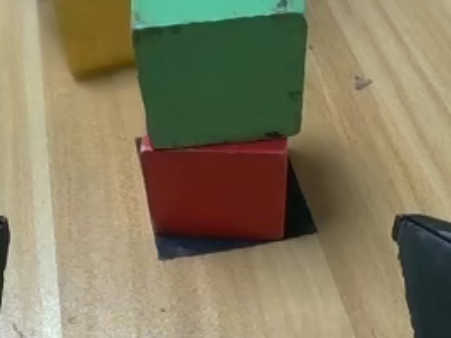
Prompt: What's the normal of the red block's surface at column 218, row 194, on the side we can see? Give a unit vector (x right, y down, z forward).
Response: x=-0.01, y=0.72, z=-0.70

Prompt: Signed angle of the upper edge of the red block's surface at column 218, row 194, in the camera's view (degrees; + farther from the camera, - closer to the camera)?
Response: -48

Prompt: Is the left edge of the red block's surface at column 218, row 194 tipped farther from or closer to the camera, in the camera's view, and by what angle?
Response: 1° farther from the camera

